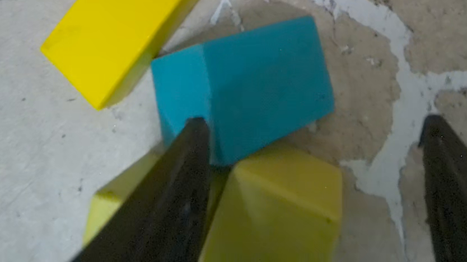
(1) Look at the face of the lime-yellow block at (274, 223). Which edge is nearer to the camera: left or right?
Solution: the right edge
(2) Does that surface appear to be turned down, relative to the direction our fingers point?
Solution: no
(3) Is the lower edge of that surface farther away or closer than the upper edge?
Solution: farther away
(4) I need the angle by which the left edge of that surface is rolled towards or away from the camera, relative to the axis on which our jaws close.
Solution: away from the camera by 4 degrees
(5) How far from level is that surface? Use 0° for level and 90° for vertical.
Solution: 2 degrees
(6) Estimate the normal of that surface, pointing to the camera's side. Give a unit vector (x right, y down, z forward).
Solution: [-0.25, 0.29, -0.92]
